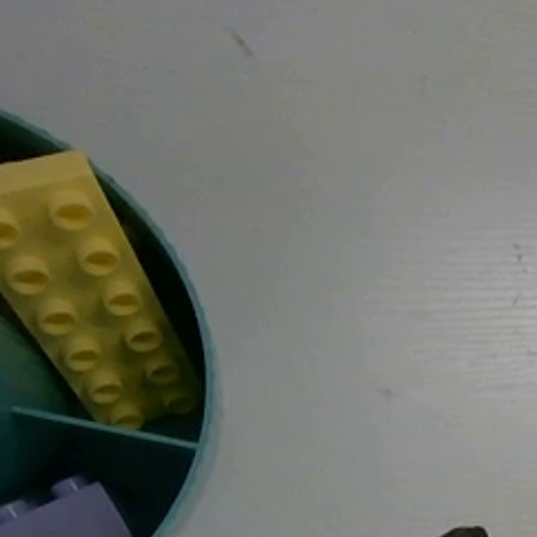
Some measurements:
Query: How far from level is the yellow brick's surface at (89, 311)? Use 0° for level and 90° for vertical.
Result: 58°
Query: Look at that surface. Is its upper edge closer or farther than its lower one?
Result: closer
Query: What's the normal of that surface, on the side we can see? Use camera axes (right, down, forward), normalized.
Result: x=0.36, y=0.61, z=-0.71
